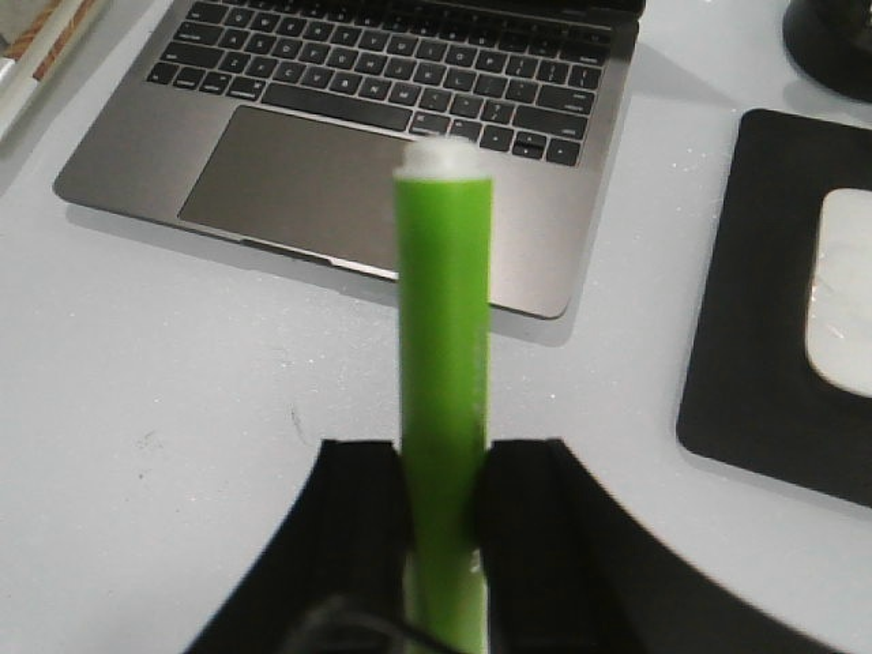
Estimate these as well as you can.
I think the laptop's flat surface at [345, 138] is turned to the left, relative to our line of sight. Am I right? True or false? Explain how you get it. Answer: Normal (right, down, forward): (-0.08, -0.41, -0.91)
Result: True.
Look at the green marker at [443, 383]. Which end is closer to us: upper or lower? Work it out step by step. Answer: Ends: upper [439, 138]; lower [447, 653]
Axis, lower to upper (right, down, forward): (-0.02, -0.95, -0.30)
Result: Upper.
